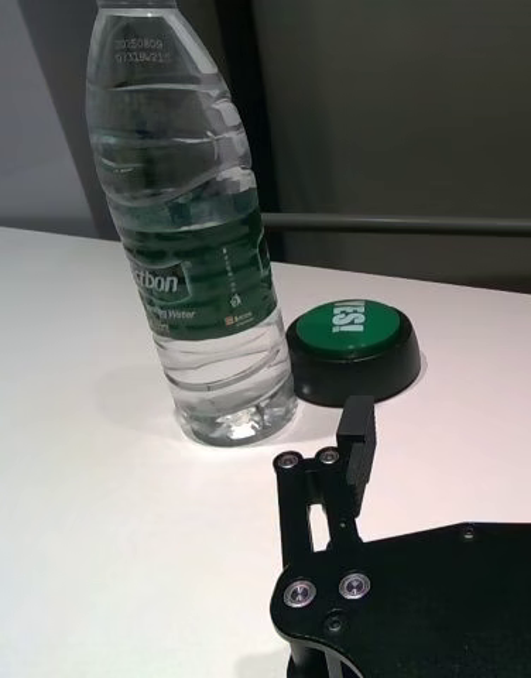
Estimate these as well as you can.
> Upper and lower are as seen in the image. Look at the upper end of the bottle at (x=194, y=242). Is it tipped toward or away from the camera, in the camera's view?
toward
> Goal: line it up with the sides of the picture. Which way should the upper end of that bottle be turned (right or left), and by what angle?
turn it 15° right
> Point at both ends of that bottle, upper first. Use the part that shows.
(x=131, y=0) and (x=246, y=442)
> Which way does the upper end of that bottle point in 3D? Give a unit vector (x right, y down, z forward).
[-0.18, -0.87, -0.46]
